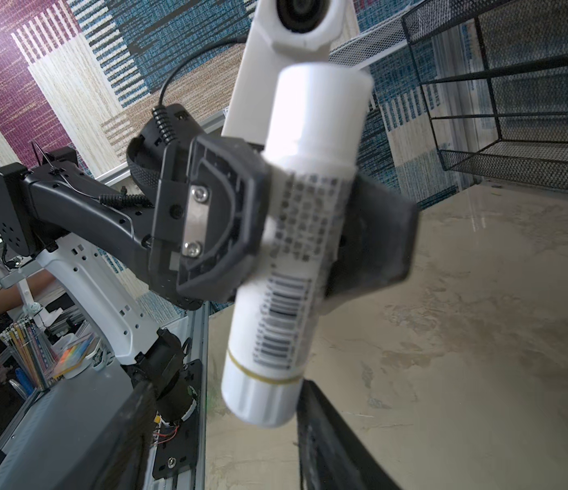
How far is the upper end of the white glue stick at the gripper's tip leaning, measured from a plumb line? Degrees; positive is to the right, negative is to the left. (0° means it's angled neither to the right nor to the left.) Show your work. Ends: upper (335,64); lower (252,424)
Axis, lower to upper (right, down, forward): (0.22, -0.96, -0.19)
Up: (-0.37, -0.84, -0.41)
Result: 37
